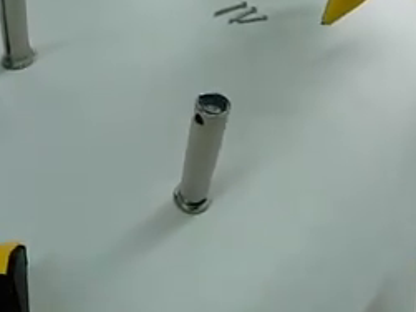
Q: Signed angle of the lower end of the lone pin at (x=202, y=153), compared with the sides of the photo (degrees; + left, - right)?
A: 13
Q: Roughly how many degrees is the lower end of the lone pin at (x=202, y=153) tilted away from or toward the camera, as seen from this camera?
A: Away by 49 degrees.
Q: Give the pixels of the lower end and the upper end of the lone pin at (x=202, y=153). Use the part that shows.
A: (x=188, y=213) and (x=216, y=92)
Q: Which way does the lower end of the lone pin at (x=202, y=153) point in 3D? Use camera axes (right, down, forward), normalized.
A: [-0.16, 0.65, 0.74]
